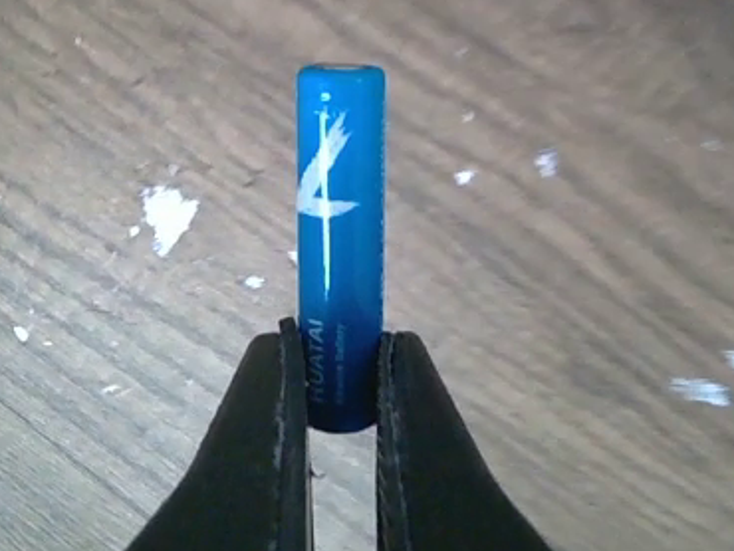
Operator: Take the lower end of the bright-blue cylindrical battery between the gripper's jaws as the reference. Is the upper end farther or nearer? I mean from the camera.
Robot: Nearer.
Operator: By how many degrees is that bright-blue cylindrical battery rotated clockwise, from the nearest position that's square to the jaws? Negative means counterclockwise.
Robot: 0
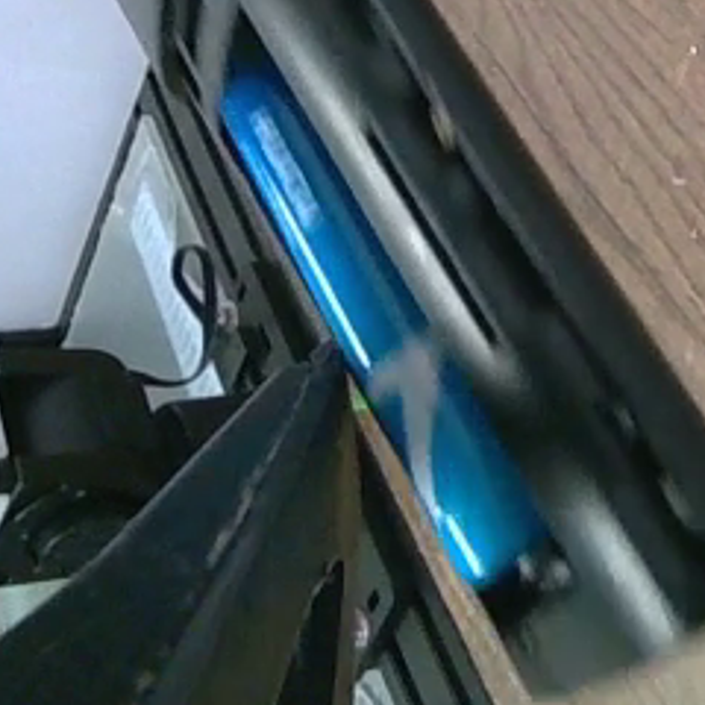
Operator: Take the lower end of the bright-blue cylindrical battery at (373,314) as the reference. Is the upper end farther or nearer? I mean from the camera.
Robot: Farther.
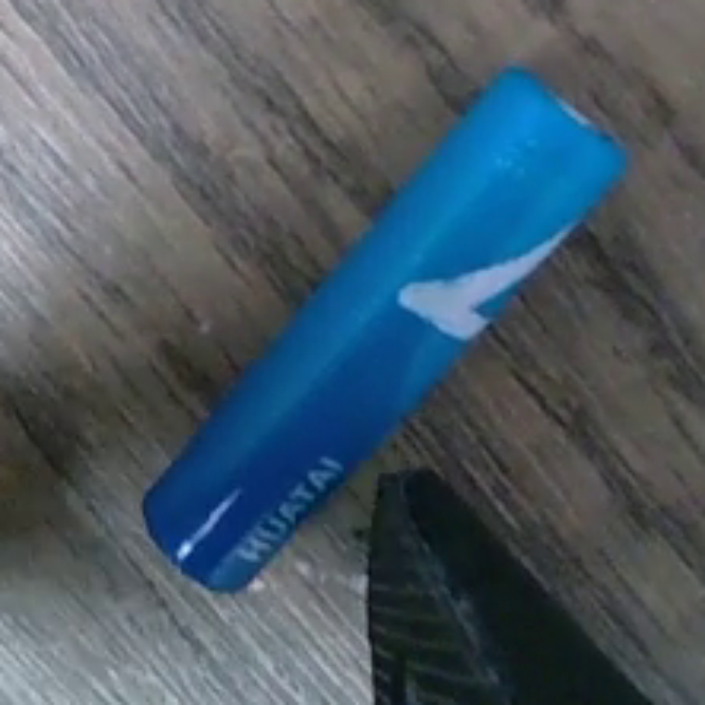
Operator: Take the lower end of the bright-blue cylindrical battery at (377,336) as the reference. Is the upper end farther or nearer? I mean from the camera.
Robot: Nearer.
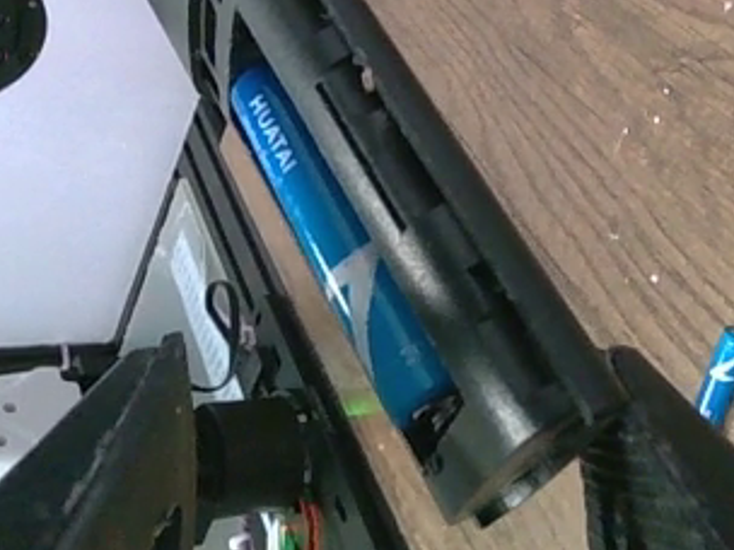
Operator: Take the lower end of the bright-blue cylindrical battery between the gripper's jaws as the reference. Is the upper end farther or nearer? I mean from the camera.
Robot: Farther.
